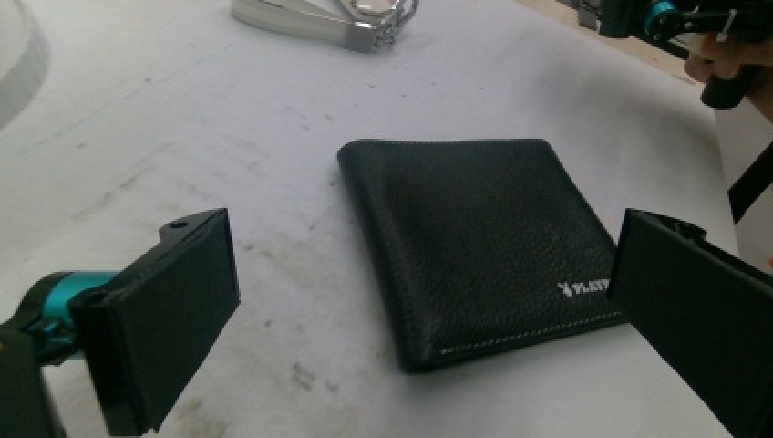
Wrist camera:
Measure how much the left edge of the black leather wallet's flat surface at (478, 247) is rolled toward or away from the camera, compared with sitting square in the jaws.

toward by 14°

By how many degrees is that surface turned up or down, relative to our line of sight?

up by 36°

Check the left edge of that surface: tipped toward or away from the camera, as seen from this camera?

toward

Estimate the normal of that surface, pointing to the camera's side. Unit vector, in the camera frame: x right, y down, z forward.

(0.24, -0.59, -0.77)

